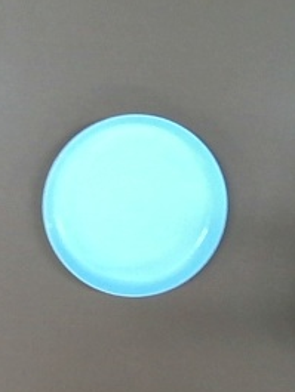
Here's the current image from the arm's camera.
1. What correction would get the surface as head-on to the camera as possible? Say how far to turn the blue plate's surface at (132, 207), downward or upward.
turn it up by 5°
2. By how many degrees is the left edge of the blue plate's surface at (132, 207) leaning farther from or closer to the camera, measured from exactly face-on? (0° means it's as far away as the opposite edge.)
closer by 4°
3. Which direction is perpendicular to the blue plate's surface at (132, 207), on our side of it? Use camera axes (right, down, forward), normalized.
x=0.10, y=0.07, z=-0.99
